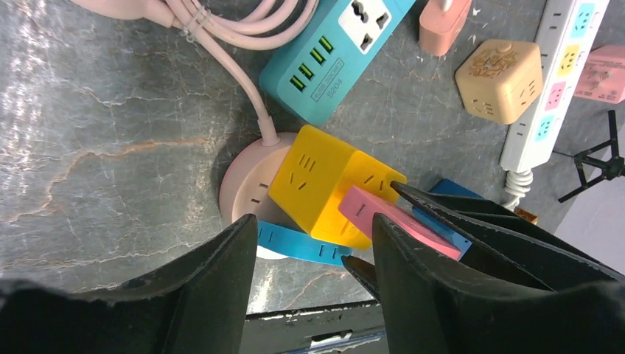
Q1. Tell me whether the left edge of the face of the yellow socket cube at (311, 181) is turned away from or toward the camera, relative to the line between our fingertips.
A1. away from the camera

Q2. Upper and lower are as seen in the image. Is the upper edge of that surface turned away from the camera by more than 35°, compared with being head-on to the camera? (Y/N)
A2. N

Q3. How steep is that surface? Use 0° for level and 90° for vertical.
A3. 82°

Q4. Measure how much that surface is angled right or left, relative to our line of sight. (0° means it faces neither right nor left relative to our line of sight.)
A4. 43° left

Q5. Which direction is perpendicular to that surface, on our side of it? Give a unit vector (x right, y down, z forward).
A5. x=-0.66, y=-0.21, z=-0.72

